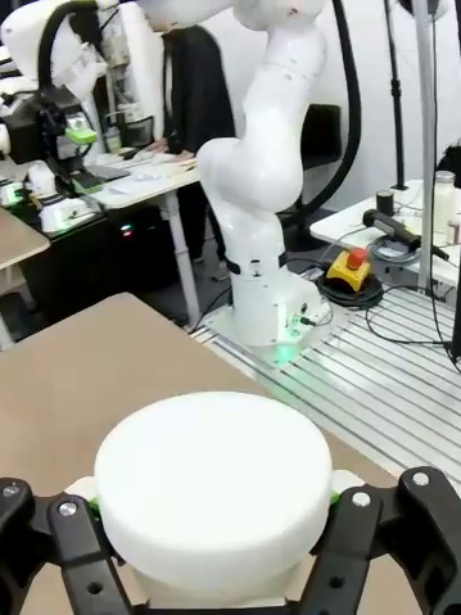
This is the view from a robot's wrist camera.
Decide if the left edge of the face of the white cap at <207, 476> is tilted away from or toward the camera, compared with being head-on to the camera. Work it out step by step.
Normal (right, down, forward): x=-0.11, y=-0.88, z=-0.47
Result: Away from the camera
